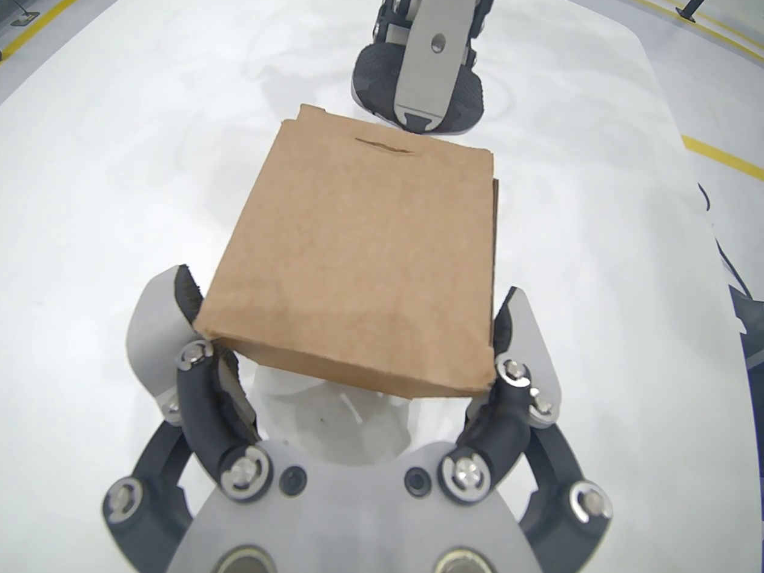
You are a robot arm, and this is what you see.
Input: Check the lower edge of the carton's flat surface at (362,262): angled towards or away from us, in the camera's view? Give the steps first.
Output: Normal (right, down, forward): (0.16, -0.39, -0.91)
Result: Towards.
